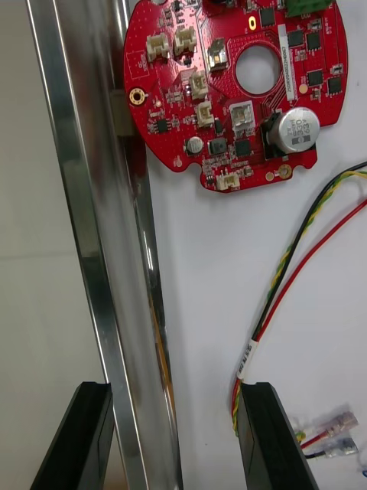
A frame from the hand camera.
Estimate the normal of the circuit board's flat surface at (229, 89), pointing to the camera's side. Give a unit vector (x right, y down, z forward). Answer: [0.07, 0.24, -0.97]
